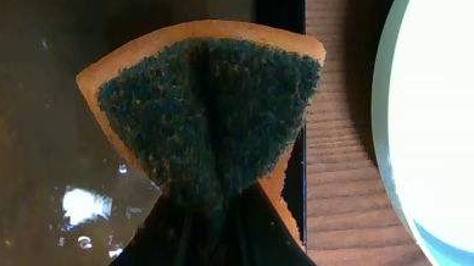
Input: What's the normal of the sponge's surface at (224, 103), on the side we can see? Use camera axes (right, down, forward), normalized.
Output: x=0.11, y=-0.04, z=-0.99
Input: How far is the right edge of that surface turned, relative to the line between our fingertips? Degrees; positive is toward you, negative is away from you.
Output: -3
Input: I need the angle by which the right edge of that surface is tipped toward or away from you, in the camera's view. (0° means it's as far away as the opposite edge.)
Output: Away from me by 5°
